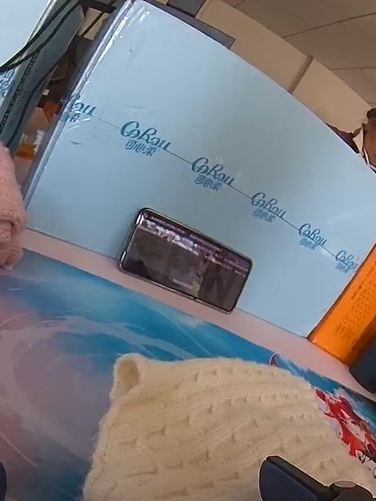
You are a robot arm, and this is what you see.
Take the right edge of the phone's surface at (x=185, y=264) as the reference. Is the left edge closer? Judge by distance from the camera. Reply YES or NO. YES
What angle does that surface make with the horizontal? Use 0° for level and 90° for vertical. 73 deg.
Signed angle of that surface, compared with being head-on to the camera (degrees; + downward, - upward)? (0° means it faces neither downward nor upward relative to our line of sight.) 10
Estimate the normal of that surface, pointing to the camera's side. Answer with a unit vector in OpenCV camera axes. (0.43, 0.12, -0.89)
